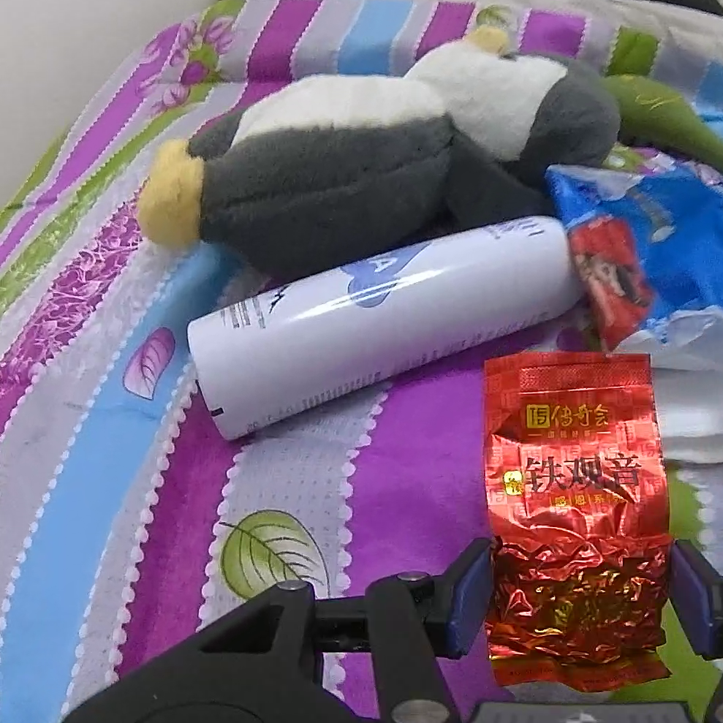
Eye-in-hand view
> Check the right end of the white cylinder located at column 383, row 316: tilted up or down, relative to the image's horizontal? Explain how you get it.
Ends: right column 573, row 255; left column 201, row 390
Result: up
